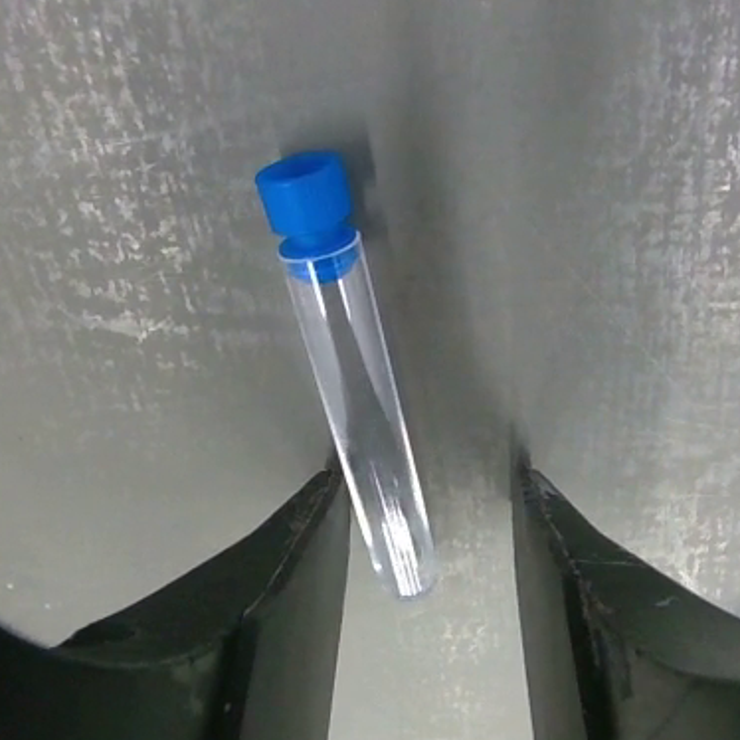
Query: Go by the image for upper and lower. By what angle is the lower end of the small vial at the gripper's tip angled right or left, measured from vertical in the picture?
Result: 14° right
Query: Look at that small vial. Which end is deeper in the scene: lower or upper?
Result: lower
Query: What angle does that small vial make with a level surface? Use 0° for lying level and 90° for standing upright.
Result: 4°
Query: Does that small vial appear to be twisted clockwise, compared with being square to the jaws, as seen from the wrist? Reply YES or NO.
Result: NO
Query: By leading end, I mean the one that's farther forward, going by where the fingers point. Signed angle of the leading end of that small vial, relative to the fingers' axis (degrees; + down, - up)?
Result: -75
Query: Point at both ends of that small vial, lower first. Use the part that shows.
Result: (413, 597) and (298, 153)
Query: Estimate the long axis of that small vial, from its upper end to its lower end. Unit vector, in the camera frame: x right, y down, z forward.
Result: x=0.20, y=0.82, z=0.53
